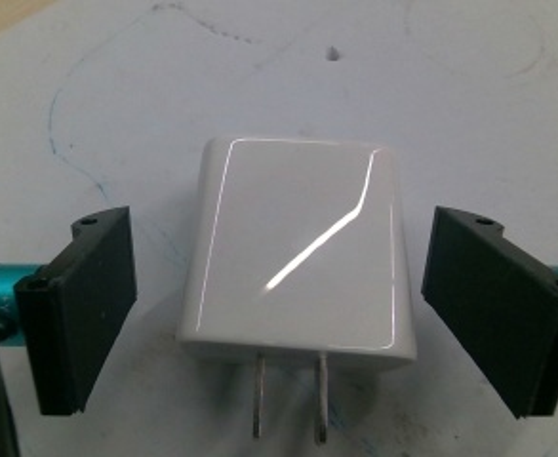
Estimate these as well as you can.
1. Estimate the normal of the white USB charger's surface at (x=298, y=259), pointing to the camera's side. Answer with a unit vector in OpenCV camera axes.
(0.08, -0.42, -0.90)
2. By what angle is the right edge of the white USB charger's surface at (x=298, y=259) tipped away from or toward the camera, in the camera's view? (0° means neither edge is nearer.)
8° away
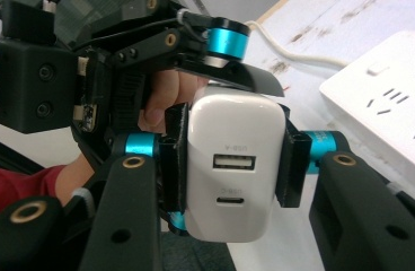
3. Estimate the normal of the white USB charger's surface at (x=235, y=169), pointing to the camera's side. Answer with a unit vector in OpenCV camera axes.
(-0.02, 0.24, -0.97)
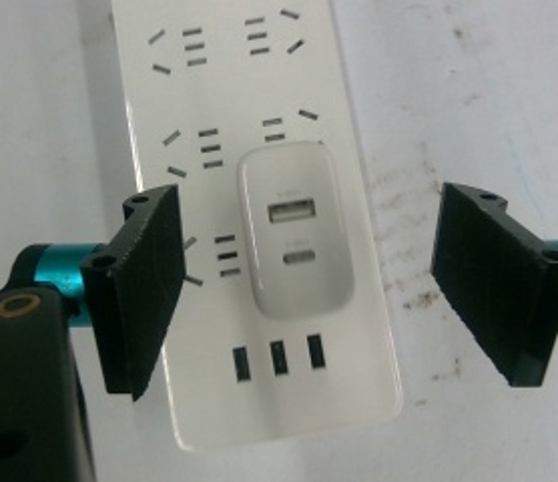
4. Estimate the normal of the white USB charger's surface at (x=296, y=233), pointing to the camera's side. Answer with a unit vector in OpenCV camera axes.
(-0.01, -0.09, -1.00)
